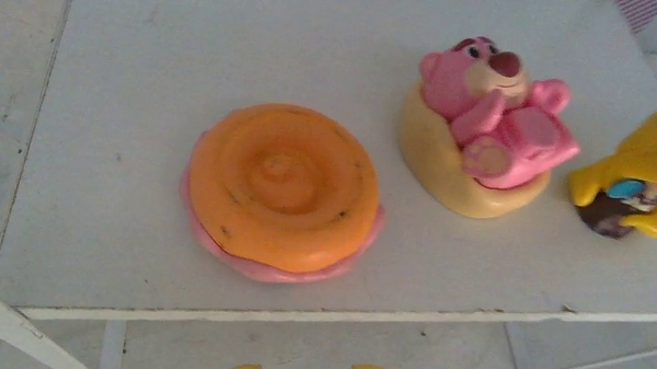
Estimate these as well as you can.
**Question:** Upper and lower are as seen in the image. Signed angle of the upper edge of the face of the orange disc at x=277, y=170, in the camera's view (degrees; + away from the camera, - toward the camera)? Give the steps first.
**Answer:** Normal (right, down, forward): [0.26, -0.53, -0.81]
Result: 34

